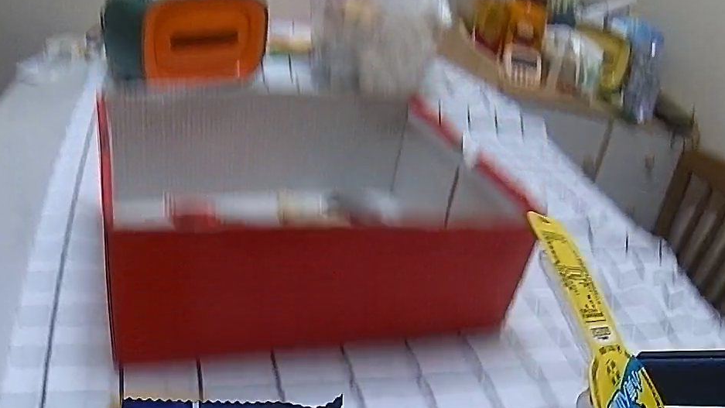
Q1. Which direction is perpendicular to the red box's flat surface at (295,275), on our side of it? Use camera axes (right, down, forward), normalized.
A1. x=0.35, y=0.56, z=-0.75

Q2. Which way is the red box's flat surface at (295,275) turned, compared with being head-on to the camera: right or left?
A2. right

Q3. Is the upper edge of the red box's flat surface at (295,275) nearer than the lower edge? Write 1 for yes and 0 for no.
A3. 1

